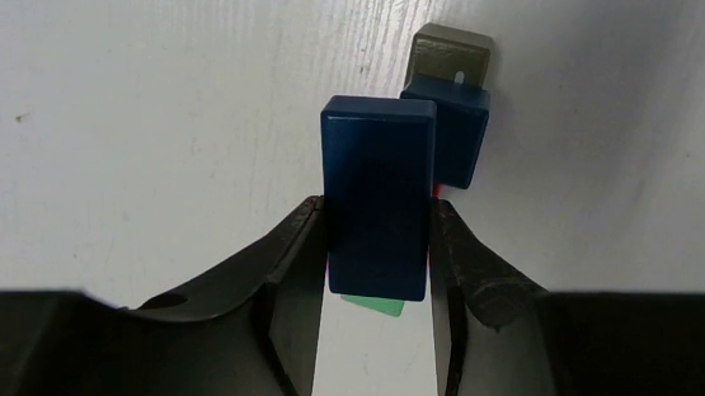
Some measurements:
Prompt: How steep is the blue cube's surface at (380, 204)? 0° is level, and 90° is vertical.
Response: 6°.

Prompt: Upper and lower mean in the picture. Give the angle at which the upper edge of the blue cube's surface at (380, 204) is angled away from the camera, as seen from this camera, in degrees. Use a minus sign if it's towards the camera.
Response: -31

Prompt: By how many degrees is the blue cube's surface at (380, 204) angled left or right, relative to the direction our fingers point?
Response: 6° left.

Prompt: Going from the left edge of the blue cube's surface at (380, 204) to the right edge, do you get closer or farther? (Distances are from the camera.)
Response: Closer.

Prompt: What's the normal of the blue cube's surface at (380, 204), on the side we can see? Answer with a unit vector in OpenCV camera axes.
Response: x=-0.18, y=0.49, z=-0.85

